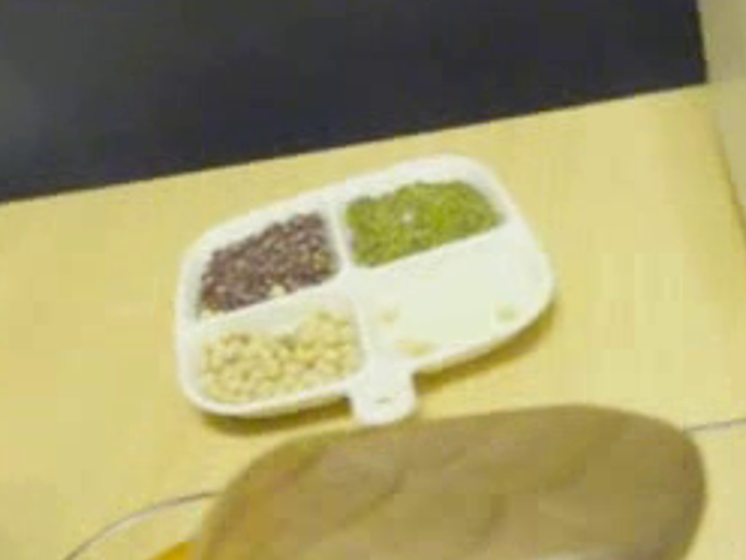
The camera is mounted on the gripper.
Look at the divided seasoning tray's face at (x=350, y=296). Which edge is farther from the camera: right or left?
the left edge
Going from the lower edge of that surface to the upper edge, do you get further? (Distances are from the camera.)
yes
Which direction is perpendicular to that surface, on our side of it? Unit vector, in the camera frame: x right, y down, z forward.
(-0.20, -0.77, -0.60)
